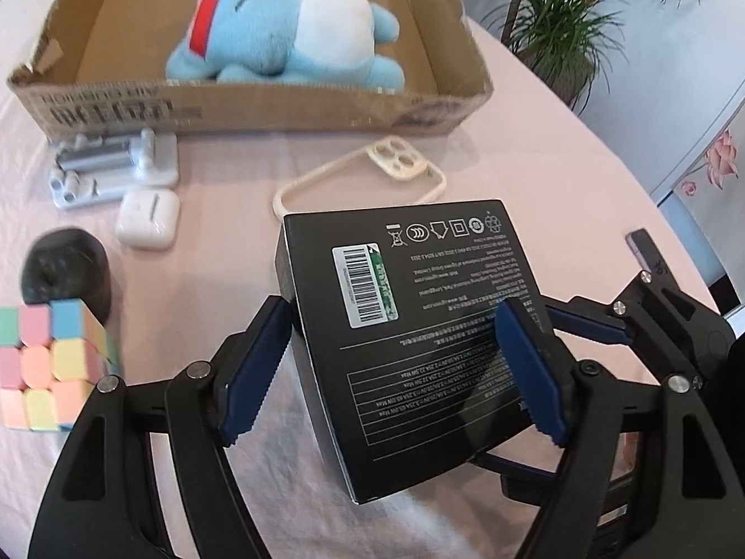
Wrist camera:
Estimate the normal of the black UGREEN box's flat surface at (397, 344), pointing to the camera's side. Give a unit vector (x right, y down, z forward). x=0.28, y=-0.24, z=-0.93
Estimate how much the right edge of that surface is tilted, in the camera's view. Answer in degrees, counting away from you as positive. 20
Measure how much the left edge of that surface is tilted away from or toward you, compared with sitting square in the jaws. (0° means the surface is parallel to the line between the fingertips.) 18 degrees toward
